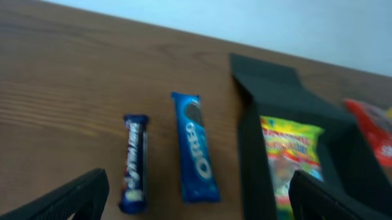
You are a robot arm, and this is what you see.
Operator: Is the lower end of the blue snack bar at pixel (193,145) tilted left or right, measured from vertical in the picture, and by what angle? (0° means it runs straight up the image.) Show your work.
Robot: Ends: lower (200,204); upper (187,90)
Result: 7° right
